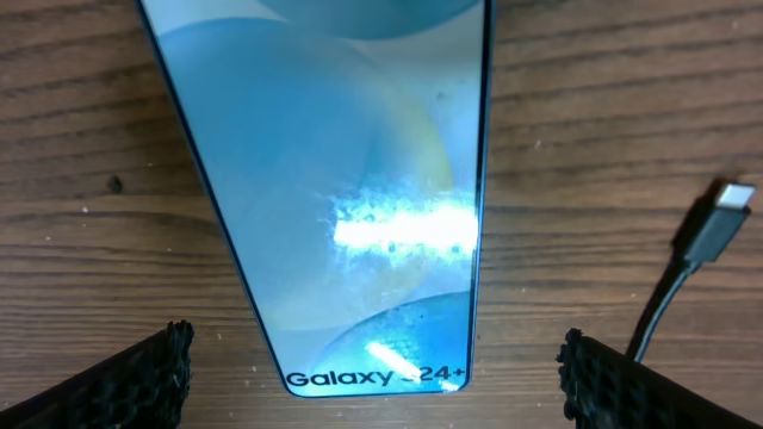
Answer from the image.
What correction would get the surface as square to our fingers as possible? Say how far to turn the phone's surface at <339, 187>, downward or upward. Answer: turn it 8° up
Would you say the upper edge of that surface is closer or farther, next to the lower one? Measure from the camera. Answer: closer
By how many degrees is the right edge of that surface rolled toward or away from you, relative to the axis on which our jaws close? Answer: 1° away
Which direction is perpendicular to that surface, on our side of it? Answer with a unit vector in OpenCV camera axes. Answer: [0.00, 0.56, -0.83]
